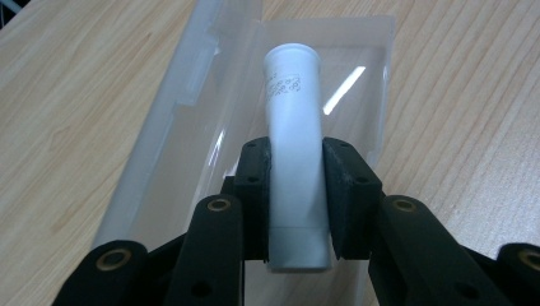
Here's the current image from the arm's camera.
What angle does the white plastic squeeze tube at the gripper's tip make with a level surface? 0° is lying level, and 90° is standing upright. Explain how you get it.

Ends: upper <291, 43>; lower <299, 271>
Axis, lower to upper (right, down, forward): [-0.01, -0.95, 0.32]
Up: [-0.26, -0.37, -0.89]
Result: 4°.

